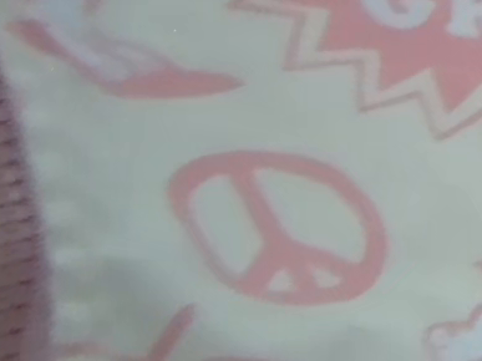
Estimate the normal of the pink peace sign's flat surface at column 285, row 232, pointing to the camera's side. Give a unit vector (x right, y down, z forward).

(-0.59, 0.68, -0.44)

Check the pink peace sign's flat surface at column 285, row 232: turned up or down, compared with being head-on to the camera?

Down

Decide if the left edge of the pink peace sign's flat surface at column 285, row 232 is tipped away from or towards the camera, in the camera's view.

Away from the camera

